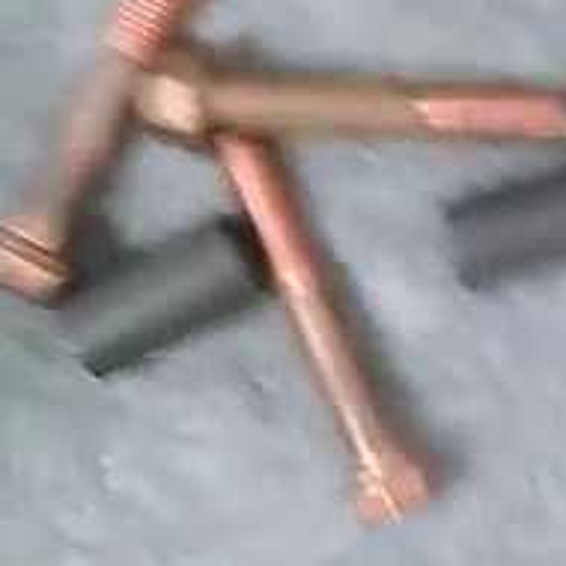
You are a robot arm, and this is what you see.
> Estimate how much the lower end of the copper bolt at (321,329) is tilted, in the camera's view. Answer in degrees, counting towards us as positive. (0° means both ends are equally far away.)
11
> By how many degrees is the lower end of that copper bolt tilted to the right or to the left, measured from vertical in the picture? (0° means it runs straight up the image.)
23° to the right.
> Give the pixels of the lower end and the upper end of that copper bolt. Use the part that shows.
(398,515) and (237,127)
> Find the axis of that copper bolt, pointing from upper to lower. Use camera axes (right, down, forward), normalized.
[0.36, 0.91, -0.23]
